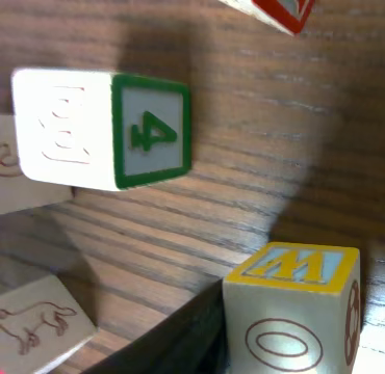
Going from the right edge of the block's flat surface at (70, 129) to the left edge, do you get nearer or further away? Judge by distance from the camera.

Further away

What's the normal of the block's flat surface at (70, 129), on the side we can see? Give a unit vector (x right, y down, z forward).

[-0.56, 0.15, -0.81]

